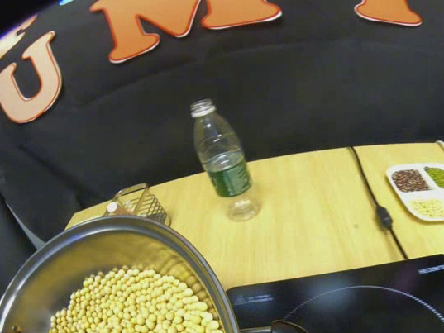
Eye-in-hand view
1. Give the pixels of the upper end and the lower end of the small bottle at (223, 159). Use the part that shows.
(201, 100) and (247, 219)
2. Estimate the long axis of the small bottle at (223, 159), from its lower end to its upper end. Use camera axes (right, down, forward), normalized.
[-0.32, -0.88, -0.35]
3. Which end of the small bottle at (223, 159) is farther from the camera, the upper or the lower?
the lower end
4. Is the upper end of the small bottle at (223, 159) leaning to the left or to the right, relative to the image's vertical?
left
